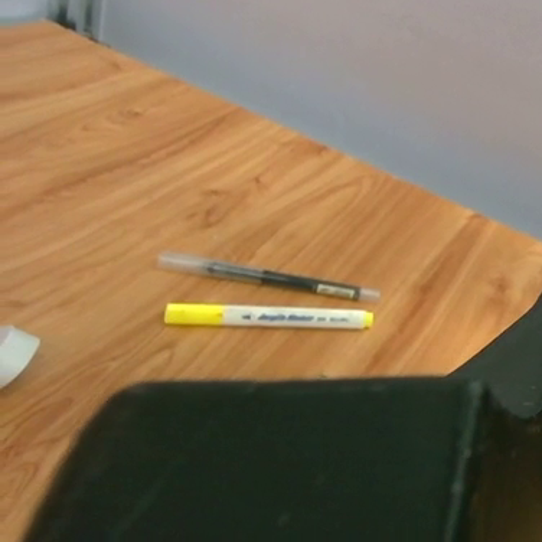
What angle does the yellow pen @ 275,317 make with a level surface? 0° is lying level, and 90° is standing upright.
0°

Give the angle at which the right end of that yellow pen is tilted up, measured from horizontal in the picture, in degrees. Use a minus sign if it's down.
-2

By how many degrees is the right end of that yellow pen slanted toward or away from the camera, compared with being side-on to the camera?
7° away from the camera

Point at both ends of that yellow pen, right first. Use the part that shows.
372,320 and 164,313

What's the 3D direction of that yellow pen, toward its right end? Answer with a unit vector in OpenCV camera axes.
[0.99, 0.11, 0.11]

